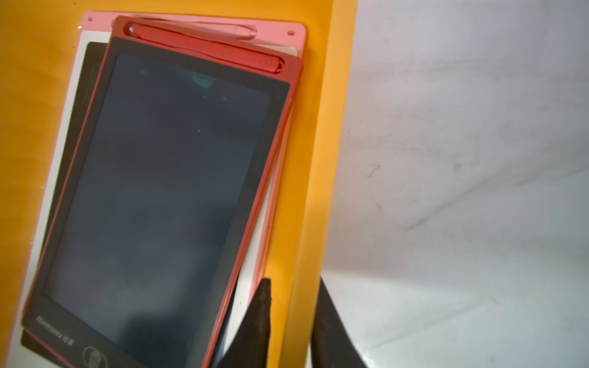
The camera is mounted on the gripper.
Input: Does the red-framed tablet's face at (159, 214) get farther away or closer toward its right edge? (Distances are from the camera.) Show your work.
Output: Normal (right, down, forward): [-0.16, 0.00, -0.99]
Result: closer
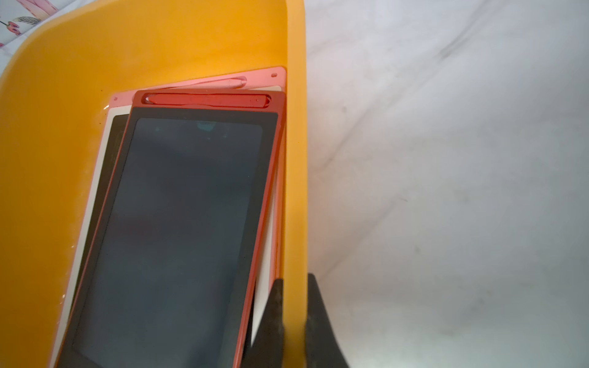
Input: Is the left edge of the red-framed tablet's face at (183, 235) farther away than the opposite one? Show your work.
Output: Normal (right, down, forward): [-0.20, -0.19, -0.96]
Result: yes
